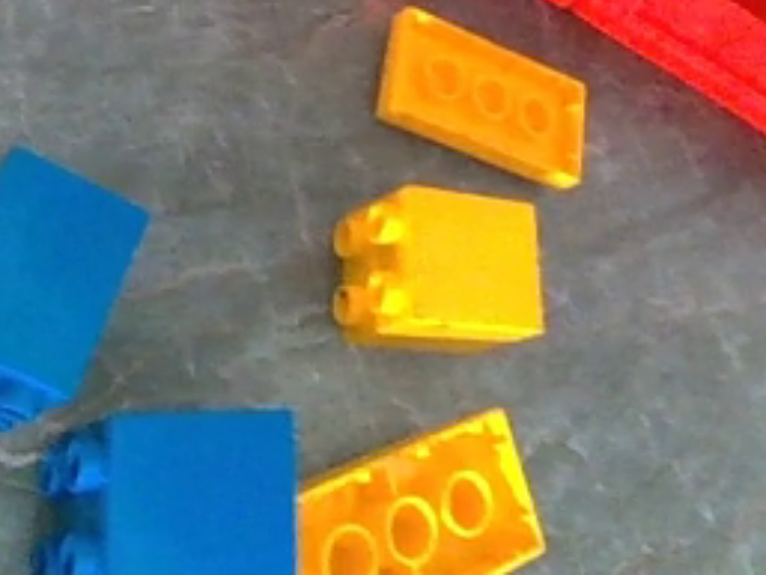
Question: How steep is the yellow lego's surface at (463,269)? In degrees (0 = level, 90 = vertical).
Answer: 1 degree

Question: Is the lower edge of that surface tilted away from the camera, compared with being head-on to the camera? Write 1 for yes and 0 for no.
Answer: 0

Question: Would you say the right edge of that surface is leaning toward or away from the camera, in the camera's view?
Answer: away

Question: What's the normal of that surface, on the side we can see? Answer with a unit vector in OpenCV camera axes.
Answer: x=0.50, y=-0.17, z=-0.85

